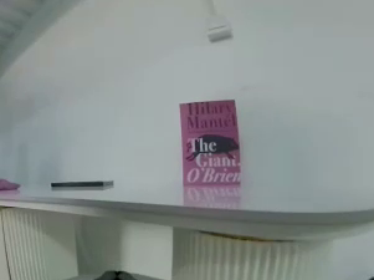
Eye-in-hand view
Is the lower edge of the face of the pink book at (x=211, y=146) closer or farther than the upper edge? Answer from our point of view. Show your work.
Normal (right, down, forward): [-0.02, -0.19, -0.98]
Result: Closer

